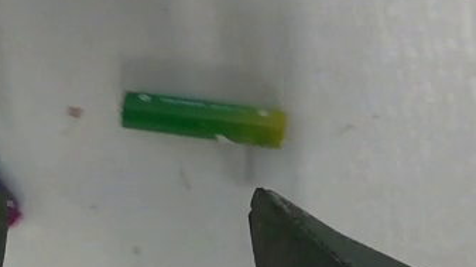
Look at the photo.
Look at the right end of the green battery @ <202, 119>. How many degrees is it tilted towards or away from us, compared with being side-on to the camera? towards us by 4 deg
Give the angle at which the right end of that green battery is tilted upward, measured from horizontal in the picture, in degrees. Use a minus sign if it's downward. -7
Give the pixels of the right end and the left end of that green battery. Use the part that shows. <285, 130> and <122, 109>
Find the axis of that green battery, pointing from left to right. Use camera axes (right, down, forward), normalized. (0.99, 0.14, -0.01)
